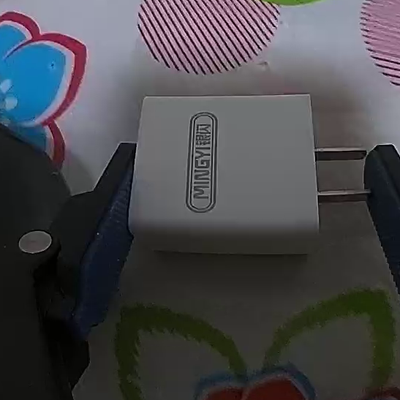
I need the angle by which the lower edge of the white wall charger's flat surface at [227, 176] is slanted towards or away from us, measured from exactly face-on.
towards by 20°
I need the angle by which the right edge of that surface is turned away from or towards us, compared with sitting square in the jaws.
towards by 2°
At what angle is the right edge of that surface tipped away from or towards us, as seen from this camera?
towards by 5°
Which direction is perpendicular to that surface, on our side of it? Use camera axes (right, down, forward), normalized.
(-0.14, -0.29, -0.95)
